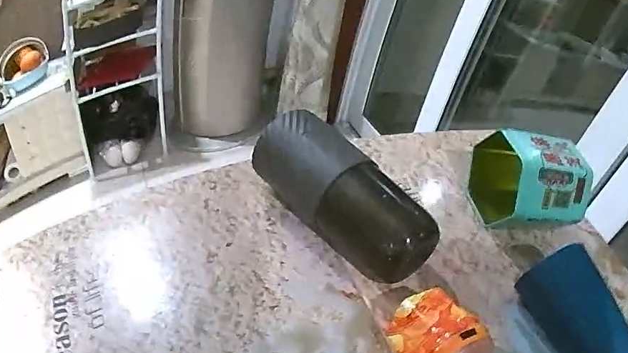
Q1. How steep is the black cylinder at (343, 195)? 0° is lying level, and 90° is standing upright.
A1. 10 deg

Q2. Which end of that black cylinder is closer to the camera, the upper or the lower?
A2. The lower end

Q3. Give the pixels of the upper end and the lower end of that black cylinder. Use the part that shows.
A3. (273, 120) and (412, 273)

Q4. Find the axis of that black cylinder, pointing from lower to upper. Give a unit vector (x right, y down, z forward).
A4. (-0.59, -0.66, 0.46)

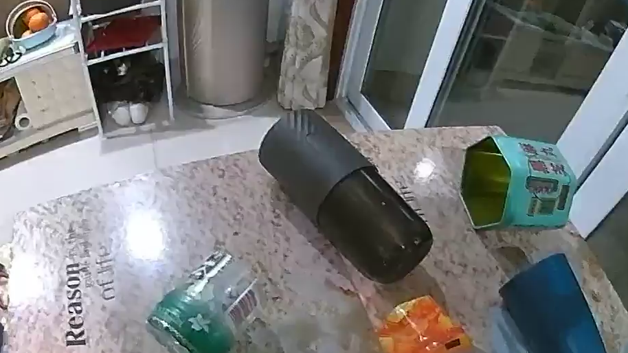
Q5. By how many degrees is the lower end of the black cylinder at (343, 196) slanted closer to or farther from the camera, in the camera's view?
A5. Closer to the camera by 20 deg

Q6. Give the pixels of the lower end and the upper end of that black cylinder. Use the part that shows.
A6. (409, 272) and (275, 122)

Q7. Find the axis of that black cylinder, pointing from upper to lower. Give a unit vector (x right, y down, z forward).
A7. (0.60, 0.69, -0.41)

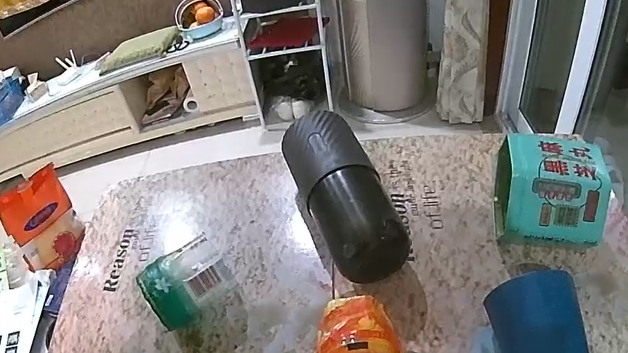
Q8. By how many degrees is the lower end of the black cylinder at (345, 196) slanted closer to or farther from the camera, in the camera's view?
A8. Closer to the camera by 36 deg

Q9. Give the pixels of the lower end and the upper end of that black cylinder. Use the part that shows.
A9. (384, 277) and (305, 115)

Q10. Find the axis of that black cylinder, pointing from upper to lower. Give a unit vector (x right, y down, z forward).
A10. (0.32, 0.71, -0.62)

